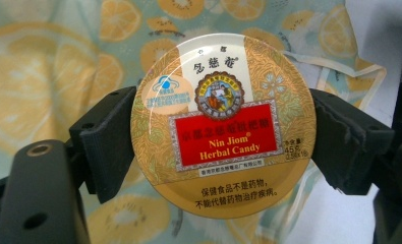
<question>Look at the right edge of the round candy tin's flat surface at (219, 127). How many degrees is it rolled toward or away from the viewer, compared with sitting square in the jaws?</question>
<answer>away by 2 deg</answer>
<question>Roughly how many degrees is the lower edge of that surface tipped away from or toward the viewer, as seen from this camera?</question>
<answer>away by 2 deg</answer>
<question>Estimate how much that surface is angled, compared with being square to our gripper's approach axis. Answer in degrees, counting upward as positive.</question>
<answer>17</answer>
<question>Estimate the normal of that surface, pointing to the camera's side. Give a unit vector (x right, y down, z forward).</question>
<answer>[0.02, 0.01, -1.00]</answer>
